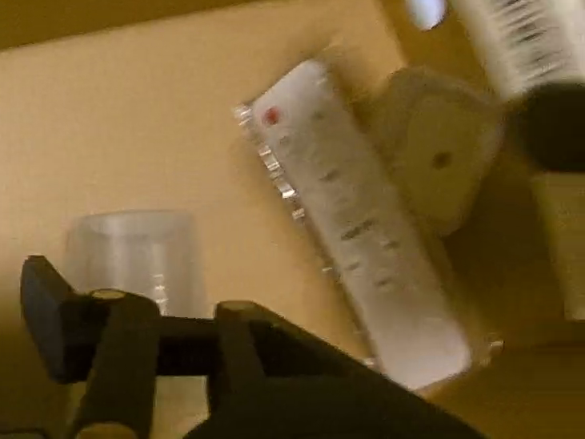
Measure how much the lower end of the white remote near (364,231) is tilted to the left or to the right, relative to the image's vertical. right by 26 degrees
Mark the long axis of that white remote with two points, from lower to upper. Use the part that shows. (429,391) and (279,79)
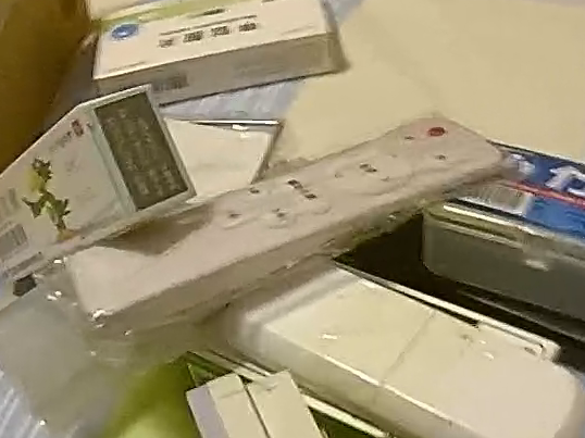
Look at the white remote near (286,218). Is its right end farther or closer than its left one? farther
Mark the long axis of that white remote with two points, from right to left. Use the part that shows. (494,132) and (80,310)
